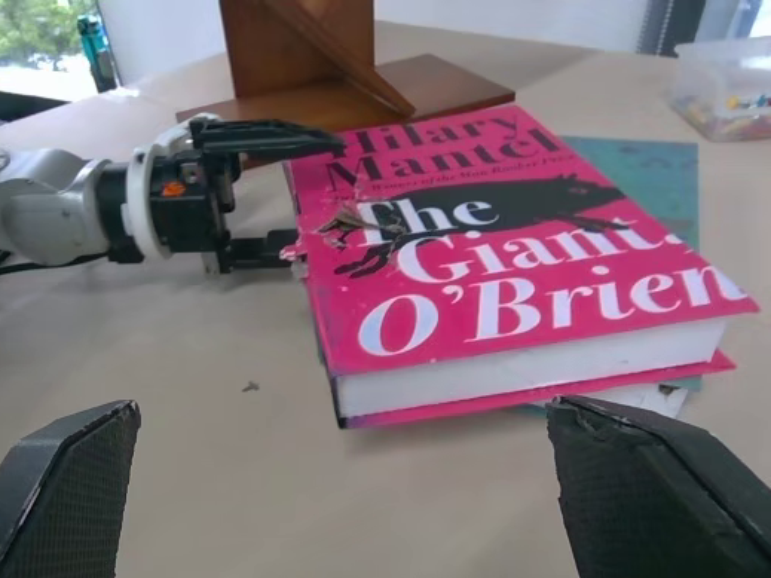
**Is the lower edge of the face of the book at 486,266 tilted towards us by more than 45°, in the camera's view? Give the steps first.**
Normal (right, down, forward): [-0.04, -0.81, -0.59]
Result: yes

